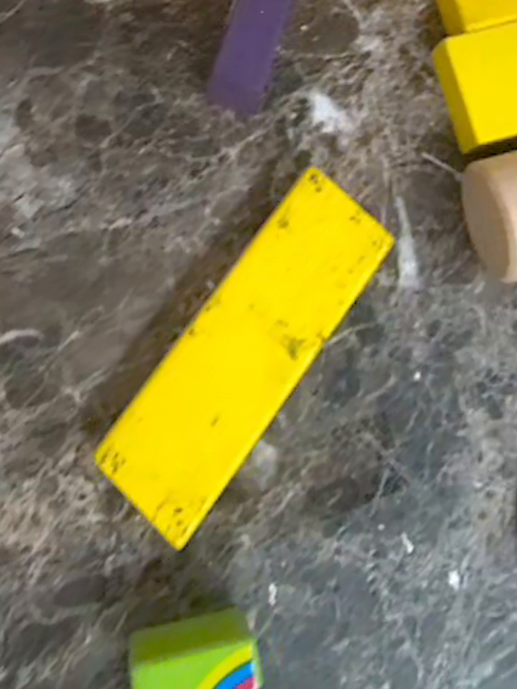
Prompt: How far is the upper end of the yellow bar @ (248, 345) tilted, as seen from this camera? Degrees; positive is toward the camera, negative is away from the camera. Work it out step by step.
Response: Ends: upper (352, 198); lower (134, 506)
Axis, lower to upper (right, down, forward): (0.63, -0.77, 0.08)
Result: -4

